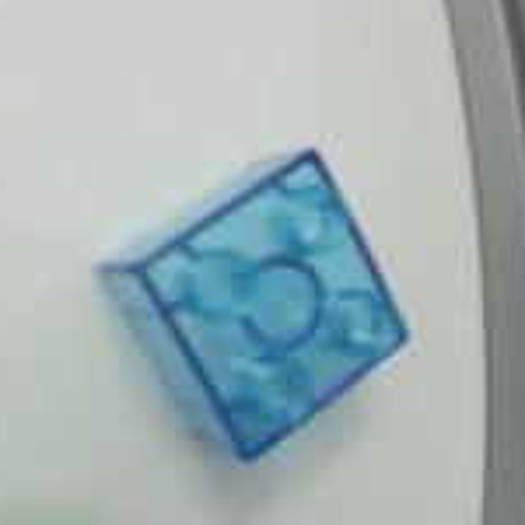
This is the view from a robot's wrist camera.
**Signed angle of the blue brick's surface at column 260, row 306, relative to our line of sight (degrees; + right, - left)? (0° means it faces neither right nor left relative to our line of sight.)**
23

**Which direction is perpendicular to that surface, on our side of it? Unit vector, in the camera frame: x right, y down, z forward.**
(0.39, -0.04, -0.92)

